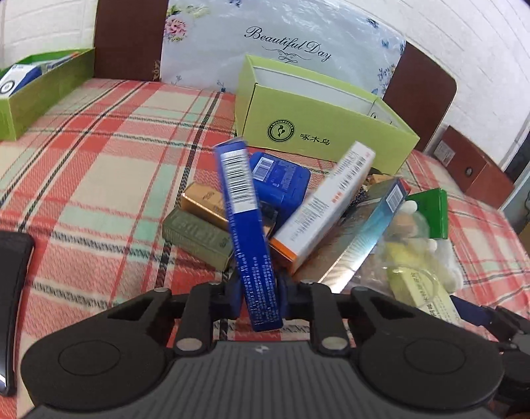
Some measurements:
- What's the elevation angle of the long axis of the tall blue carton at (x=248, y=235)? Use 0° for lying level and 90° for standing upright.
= 33 degrees
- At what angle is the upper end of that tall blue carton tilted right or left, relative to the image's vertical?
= Left by 11 degrees
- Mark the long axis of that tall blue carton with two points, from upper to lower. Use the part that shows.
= (x=229, y=139) and (x=268, y=330)
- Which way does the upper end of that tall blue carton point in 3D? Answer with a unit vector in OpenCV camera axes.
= (-0.20, -0.98, 0.06)
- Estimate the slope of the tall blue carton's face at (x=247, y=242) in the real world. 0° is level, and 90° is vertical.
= 42 degrees
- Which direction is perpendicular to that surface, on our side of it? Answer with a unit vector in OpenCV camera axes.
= (0.01, -0.07, -1.00)
